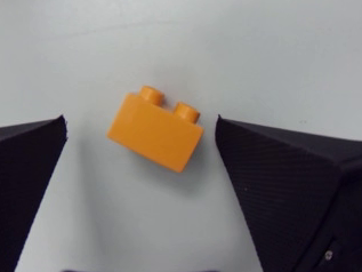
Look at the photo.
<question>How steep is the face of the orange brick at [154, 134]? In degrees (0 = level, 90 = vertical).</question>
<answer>3°.</answer>
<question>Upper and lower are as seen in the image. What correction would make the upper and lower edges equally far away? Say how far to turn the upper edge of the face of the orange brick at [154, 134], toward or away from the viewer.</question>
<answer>Turn it 8° away from the viewer.</answer>
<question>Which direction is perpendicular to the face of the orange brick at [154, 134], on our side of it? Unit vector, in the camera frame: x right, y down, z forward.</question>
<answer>x=0.05, y=0.14, z=-0.99</answer>
